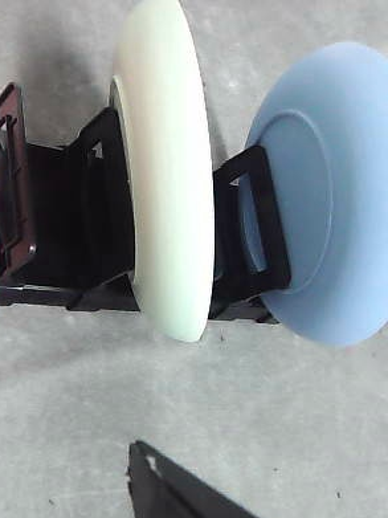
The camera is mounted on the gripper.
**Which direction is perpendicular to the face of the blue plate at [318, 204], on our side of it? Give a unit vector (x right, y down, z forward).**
(-0.89, 0.04, -0.45)

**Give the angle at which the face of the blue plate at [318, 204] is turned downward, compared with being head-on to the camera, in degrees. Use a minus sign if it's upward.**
1

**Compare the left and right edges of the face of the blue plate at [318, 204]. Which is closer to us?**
Right.

